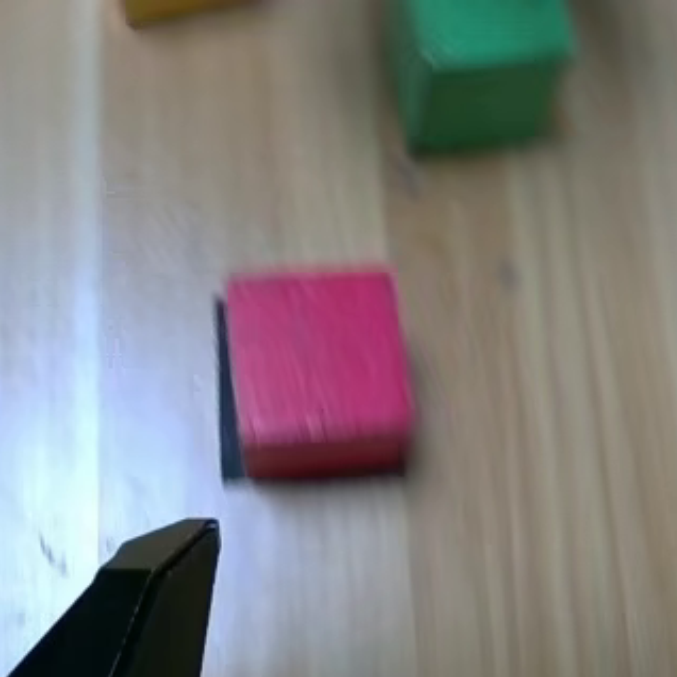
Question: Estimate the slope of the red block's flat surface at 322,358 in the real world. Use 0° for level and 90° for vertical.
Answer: 1°.

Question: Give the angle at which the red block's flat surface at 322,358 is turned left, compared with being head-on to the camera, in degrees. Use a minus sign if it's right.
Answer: -2

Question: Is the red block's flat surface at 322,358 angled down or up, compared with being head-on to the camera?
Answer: Up.

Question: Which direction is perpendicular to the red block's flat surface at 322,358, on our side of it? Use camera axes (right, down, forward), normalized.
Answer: [0.05, -0.39, -0.92]

